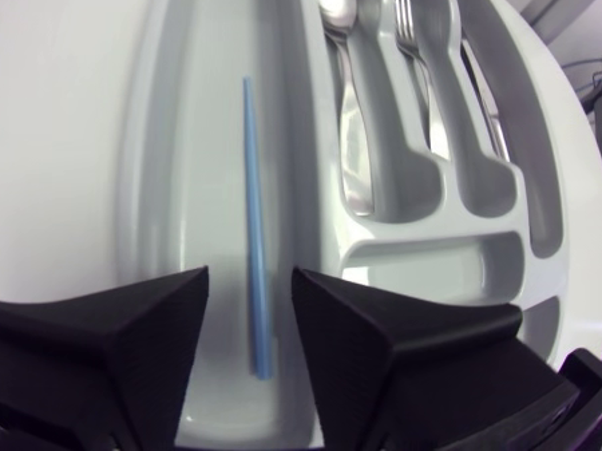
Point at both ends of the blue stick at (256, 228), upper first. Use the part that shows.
(247, 76) and (264, 379)
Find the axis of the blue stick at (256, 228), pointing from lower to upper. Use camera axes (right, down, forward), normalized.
(-0.09, -0.98, 0.17)
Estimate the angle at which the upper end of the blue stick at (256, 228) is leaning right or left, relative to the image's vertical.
left by 3 deg
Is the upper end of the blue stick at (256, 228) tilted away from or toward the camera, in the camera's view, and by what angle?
away from the camera by 13 deg
